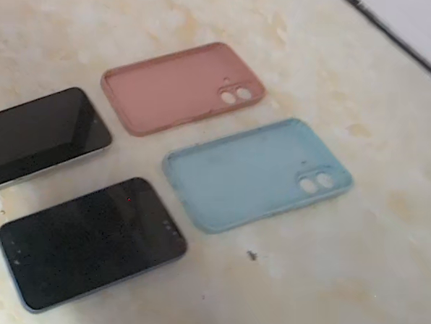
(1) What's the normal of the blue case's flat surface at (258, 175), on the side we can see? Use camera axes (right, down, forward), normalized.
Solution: x=0.39, y=-0.49, z=-0.78
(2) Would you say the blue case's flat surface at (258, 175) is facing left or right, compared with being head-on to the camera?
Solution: Right
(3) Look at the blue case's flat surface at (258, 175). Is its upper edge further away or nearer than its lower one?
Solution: Further away
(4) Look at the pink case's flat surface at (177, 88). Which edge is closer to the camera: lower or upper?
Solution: Lower
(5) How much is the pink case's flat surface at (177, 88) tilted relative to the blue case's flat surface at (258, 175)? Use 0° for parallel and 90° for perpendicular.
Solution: 0 degrees
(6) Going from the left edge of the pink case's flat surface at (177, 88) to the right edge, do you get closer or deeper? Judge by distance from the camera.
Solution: Deeper
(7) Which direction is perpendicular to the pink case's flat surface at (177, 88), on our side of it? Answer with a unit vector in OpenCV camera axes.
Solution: x=0.39, y=-0.50, z=-0.77
